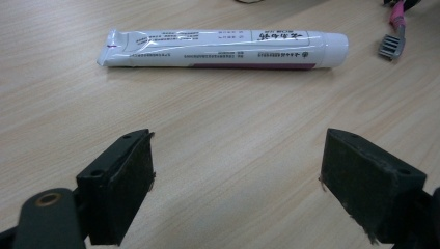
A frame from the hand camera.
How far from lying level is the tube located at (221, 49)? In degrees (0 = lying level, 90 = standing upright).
5 deg.

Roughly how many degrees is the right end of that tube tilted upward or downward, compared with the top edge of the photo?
0 deg.

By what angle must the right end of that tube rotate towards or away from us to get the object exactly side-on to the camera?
Turn it 2 deg away from us.

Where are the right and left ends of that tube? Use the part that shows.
(348, 50) and (94, 49)

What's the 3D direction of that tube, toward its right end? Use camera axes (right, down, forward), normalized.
[1.00, 0.02, -0.02]

